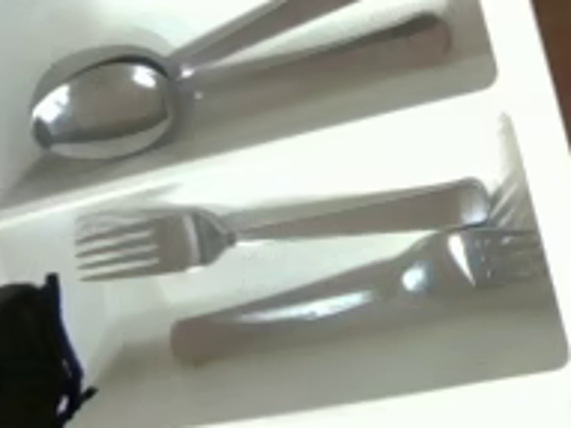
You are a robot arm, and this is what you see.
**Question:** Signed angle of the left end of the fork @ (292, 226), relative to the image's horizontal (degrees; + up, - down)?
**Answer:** -7

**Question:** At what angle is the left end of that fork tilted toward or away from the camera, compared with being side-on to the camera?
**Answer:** 29 deg away

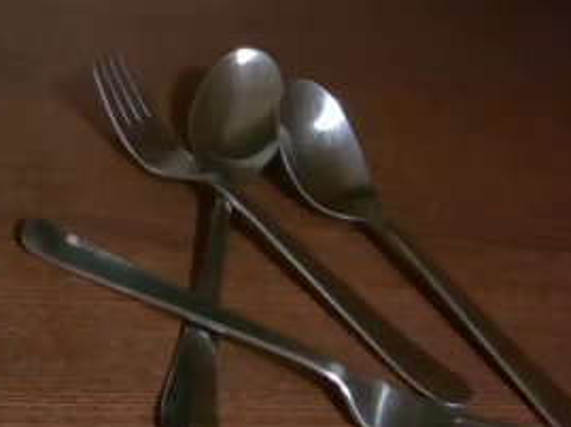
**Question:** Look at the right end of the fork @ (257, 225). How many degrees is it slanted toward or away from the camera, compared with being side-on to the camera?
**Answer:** 13 deg toward

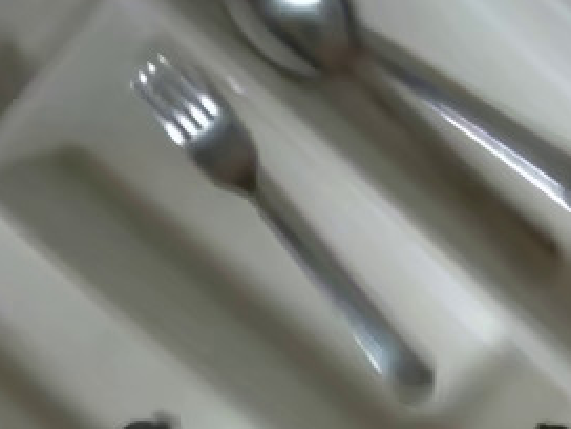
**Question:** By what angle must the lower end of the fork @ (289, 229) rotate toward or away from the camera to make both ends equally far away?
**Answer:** Turn it 6 deg toward the camera

